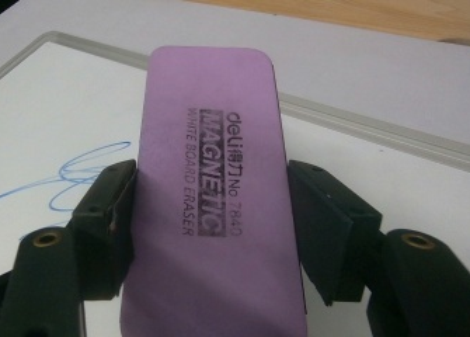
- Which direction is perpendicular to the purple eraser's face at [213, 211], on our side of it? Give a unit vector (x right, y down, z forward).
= [0.13, -0.42, -0.90]
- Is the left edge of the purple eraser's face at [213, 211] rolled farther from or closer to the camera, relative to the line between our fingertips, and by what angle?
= farther by 2 deg
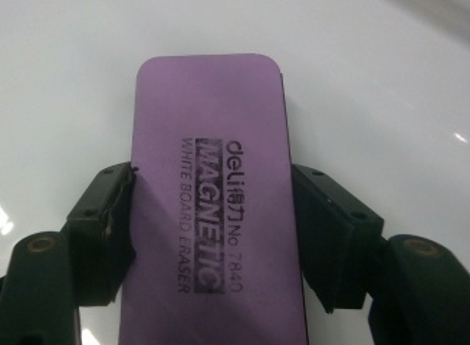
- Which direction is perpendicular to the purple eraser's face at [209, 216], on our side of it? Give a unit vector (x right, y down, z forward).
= [0.10, -0.26, -0.96]
